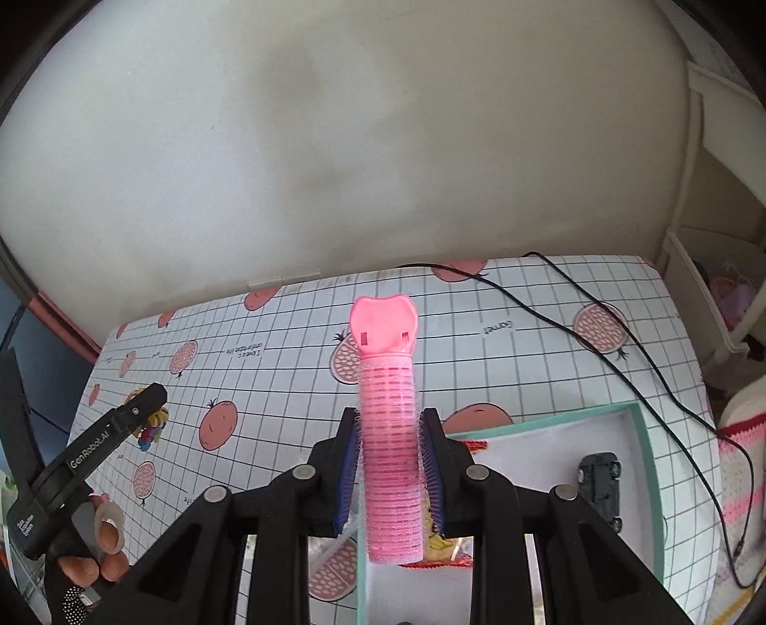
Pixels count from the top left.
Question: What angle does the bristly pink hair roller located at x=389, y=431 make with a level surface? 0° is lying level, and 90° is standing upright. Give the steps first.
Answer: Ends: upper x=380, y=295; lower x=398, y=564
Axis, lower to upper (right, down, forward): [-0.06, -0.95, 0.32]
Up: [-0.28, -0.62, -0.73]
Result: 22 degrees

